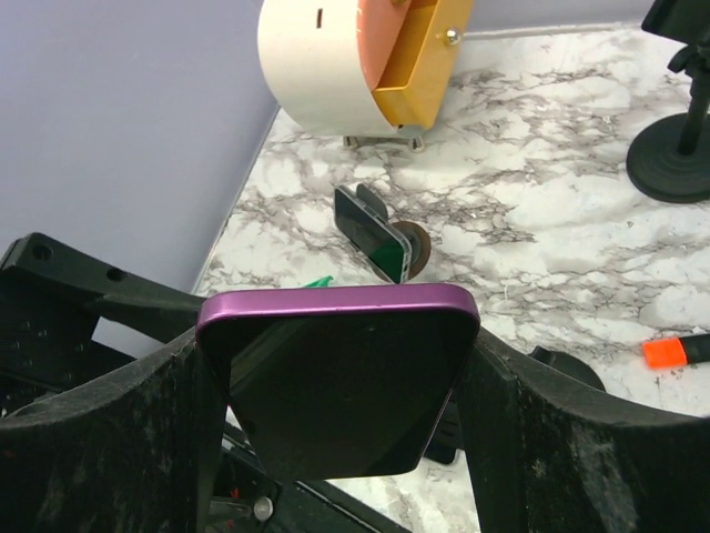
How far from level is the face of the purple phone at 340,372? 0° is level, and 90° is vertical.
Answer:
73 degrees
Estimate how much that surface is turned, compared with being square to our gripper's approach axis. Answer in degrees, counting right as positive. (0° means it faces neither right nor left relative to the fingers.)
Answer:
2
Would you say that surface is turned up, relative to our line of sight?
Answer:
No
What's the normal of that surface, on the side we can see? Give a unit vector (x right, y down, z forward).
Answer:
x=0.04, y=0.72, z=-0.69
